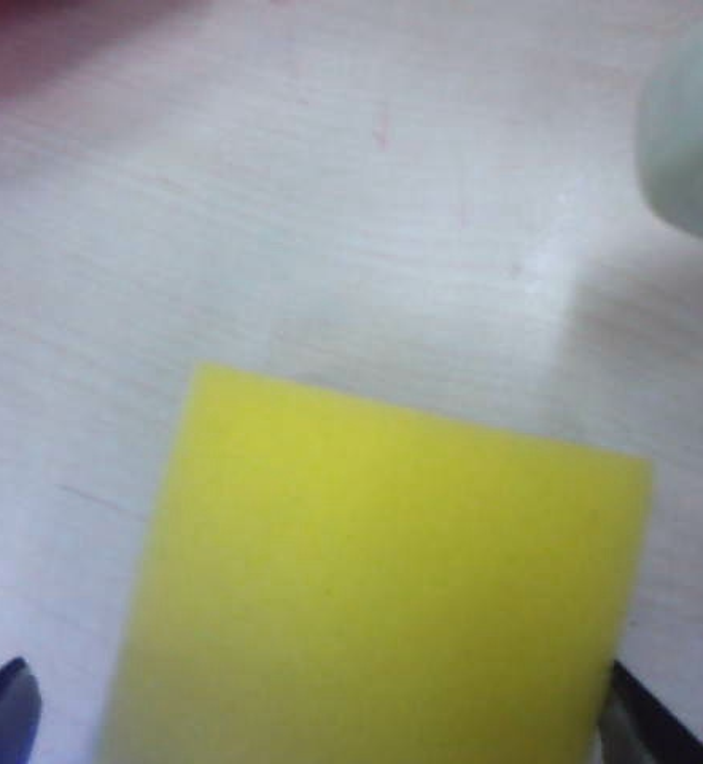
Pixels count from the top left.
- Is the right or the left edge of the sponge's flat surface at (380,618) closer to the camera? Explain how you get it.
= Normal (right, down, forward): x=-0.19, y=-0.16, z=-0.97
Result: the right edge
